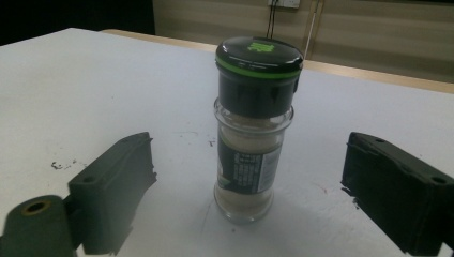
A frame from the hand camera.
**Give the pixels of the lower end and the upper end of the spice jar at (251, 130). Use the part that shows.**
(241, 223) and (262, 38)

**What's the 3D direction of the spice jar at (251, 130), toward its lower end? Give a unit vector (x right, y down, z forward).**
(-0.03, 0.83, 0.55)

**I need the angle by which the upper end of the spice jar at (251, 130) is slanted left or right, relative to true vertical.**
0°

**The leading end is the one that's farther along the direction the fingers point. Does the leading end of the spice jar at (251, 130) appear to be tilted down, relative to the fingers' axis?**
yes

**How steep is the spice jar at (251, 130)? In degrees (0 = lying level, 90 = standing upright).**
87°

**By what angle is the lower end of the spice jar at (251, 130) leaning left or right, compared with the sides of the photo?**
6° left

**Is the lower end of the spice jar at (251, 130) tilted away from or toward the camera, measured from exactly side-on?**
away from the camera

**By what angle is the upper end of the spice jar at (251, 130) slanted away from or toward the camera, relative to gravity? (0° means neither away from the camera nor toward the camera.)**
3° away from the camera

